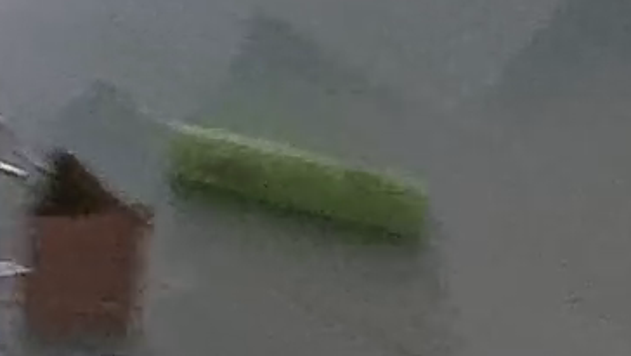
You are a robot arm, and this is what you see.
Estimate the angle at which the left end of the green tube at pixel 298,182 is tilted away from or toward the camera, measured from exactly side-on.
2 degrees toward the camera

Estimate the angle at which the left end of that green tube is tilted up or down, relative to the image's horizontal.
15 degrees up

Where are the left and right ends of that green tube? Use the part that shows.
168,148 and 427,217

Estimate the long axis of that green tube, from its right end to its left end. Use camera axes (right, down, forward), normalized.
x=-0.97, y=-0.25, z=-0.05

